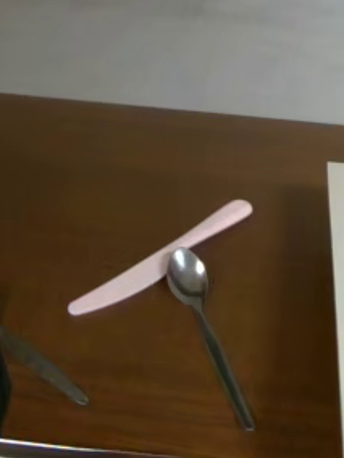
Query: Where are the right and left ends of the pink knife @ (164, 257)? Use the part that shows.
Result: (247, 200) and (73, 319)
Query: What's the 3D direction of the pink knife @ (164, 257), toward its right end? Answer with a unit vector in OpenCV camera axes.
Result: x=0.70, y=-0.45, z=0.56
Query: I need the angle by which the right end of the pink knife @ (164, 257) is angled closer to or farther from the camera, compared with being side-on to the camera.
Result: farther by 33°
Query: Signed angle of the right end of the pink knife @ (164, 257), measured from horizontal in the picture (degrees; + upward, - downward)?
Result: 34
